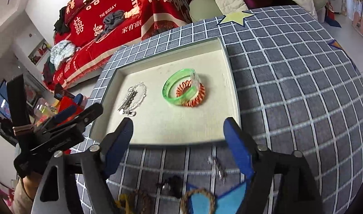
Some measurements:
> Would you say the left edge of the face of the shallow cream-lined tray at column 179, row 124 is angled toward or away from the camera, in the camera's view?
Away
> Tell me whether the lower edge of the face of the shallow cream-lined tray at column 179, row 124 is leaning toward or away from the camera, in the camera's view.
Toward
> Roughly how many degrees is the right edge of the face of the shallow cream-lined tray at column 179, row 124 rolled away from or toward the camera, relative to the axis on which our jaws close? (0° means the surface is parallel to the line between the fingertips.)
Toward by 22°
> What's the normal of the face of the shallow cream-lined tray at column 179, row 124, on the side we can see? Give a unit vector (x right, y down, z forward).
(-0.35, -0.48, -0.80)
